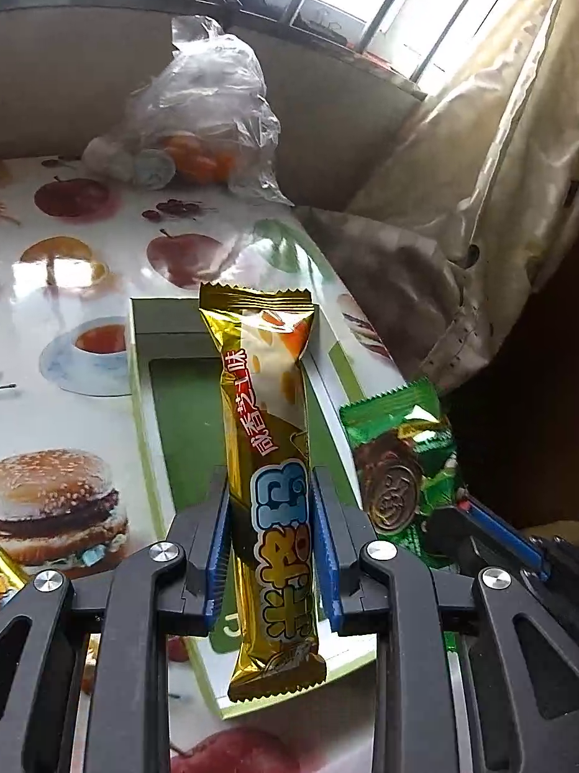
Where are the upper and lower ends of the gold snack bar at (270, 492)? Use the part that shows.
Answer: (257, 281) and (284, 699)
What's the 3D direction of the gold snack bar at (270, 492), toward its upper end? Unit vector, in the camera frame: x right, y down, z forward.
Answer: x=-0.07, y=-0.99, z=0.14
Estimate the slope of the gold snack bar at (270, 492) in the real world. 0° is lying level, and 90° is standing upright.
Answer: 23 degrees
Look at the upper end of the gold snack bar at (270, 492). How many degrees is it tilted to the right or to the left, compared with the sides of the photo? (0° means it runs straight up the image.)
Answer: Left by 4 degrees
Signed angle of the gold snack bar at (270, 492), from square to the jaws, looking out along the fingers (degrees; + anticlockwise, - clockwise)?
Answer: 4
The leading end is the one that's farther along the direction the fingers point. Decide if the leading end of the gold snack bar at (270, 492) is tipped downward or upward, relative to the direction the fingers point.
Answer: Up
